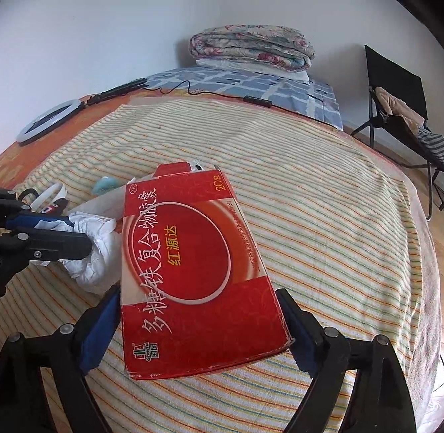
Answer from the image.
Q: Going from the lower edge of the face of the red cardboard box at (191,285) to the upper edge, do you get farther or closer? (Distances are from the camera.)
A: Farther.
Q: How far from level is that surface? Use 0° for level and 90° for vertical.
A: 3°.
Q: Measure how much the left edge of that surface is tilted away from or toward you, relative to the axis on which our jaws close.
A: Away by 3°.
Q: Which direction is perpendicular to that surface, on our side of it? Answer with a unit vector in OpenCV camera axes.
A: x=0.04, y=-0.67, z=-0.74
